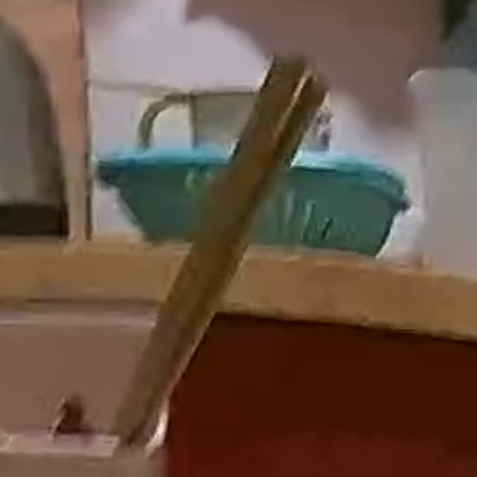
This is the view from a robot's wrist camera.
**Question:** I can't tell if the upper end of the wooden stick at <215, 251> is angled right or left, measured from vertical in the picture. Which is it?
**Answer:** right

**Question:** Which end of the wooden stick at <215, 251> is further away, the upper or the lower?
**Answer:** the lower end

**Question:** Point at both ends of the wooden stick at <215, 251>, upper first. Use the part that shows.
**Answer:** <304, 63> and <120, 441>

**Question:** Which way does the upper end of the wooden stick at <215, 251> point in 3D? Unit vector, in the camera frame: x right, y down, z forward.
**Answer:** (0.44, -0.84, -0.31)

